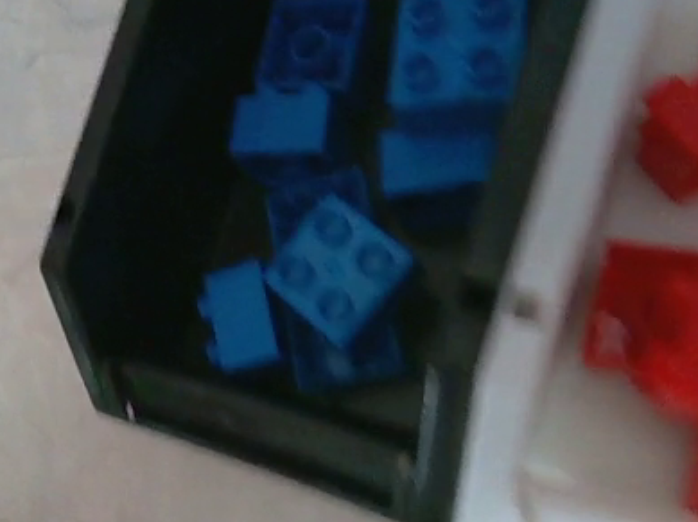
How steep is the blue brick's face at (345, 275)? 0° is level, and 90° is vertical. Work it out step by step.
Normal (right, down, forward): [-0.29, -0.24, -0.93]
Up: [-0.26, -0.27, -0.93]
Result: 3°
